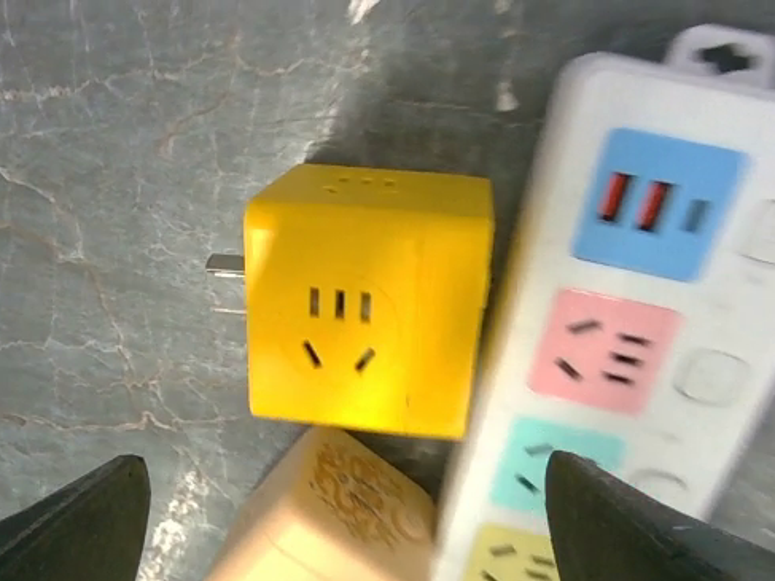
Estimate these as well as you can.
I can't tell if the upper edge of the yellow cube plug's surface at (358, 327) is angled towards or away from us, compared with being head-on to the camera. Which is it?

towards us

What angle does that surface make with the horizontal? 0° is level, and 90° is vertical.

2 degrees

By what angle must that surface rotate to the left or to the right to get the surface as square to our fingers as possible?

turn it 8 degrees to the right

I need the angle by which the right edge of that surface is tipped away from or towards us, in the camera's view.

7 degrees towards us

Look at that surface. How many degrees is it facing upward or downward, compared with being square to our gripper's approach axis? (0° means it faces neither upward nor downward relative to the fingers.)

24 degrees upward

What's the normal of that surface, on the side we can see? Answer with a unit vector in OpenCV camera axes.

(-0.08, 0.32, -0.94)

